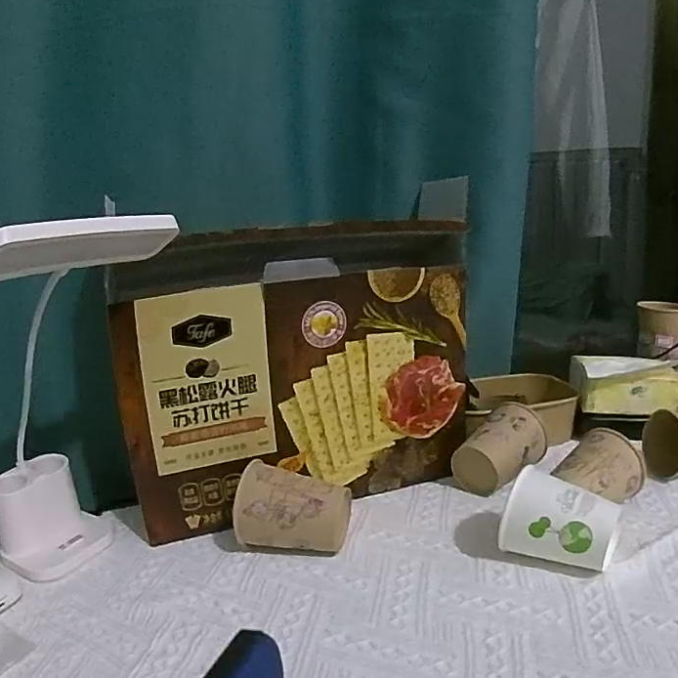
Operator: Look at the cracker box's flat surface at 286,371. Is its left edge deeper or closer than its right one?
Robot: closer
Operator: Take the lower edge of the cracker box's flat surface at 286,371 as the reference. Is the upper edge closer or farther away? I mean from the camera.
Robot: closer
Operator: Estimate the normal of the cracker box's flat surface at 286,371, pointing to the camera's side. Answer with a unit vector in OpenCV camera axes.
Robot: [0.32, 0.15, -0.94]
